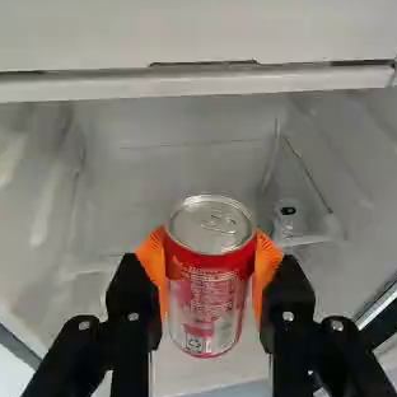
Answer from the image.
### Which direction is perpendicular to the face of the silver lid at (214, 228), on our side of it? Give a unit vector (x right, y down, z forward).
[0.02, -0.76, -0.65]

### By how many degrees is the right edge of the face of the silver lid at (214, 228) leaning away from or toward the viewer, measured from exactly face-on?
away from the viewer by 4°

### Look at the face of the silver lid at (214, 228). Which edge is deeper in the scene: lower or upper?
the upper edge

